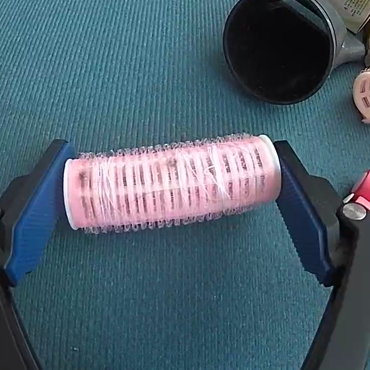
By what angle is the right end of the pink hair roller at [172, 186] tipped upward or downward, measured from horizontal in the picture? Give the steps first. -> Ends: right [279, 163]; left [64, 199]
Result: 10° upward
